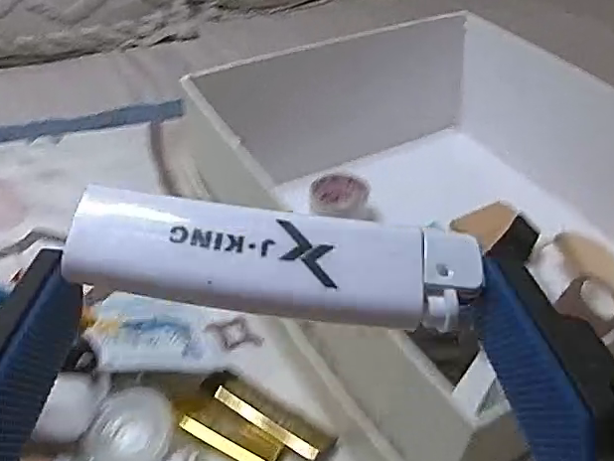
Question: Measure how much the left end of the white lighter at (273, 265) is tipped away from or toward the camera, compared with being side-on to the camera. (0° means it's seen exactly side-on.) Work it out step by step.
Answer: Ends: left (67, 227); right (481, 290)
Axis, right to left (right, down, forward): x=-0.99, y=-0.15, z=-0.08
Result: 2 deg toward

